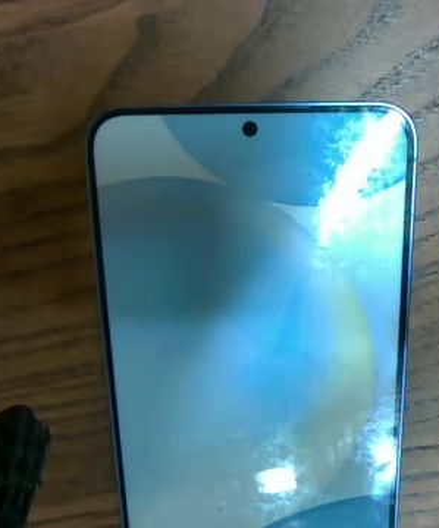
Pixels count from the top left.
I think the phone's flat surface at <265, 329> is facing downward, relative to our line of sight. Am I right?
Yep.
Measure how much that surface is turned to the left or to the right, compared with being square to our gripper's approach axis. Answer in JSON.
{"direction": "right", "degrees": 1}
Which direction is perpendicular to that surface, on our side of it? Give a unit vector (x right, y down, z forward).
x=-0.09, y=0.24, z=-0.97
